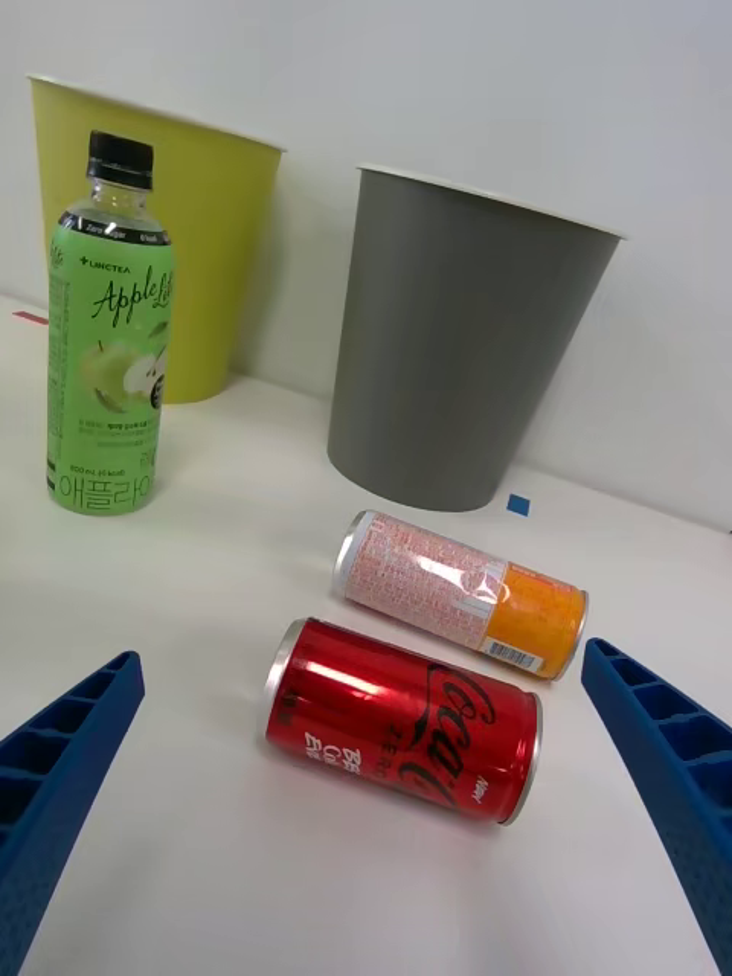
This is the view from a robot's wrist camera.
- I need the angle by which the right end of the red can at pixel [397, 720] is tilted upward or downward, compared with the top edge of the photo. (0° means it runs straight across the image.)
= down by 20°
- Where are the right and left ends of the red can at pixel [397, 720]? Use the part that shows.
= [534, 771] and [269, 673]
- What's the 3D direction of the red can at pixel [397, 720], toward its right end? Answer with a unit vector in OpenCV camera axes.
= x=0.94, y=0.31, z=-0.11
